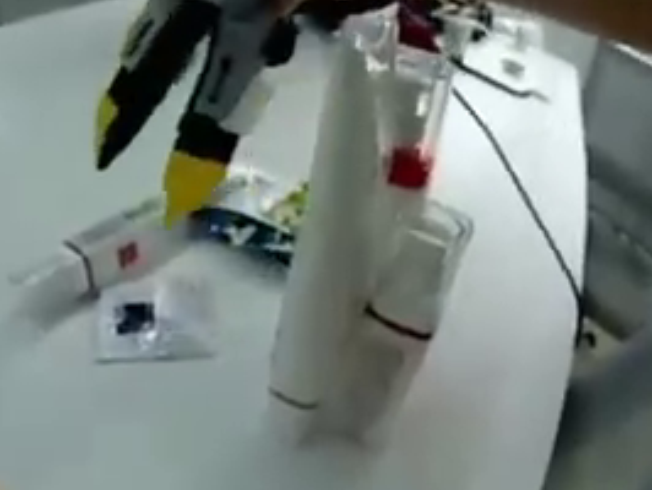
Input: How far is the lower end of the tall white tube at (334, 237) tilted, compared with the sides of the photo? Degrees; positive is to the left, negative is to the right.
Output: 10
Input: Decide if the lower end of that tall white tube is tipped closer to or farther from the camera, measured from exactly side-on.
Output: farther
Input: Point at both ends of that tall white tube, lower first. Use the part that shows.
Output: (288, 438) and (362, 35)
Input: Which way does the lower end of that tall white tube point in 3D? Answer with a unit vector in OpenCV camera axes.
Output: [-0.15, 0.78, 0.60]
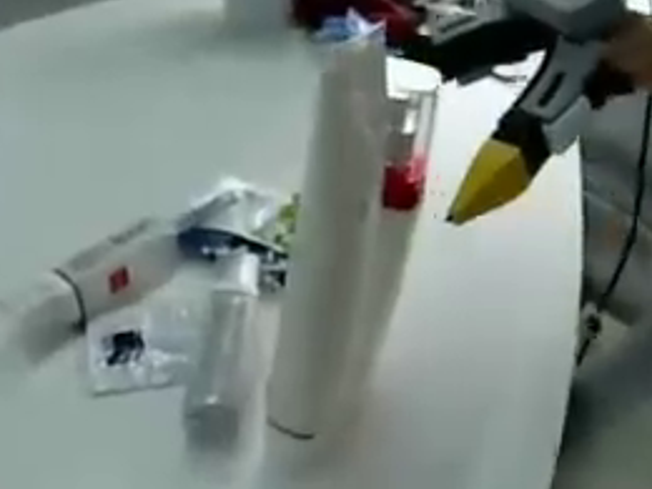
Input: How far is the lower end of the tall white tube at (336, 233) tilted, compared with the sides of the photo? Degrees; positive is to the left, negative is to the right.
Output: 9
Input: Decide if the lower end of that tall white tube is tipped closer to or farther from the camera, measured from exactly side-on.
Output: farther
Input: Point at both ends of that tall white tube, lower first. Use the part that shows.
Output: (293, 436) and (359, 28)
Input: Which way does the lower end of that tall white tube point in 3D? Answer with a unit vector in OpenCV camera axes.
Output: [-0.14, 0.82, 0.55]
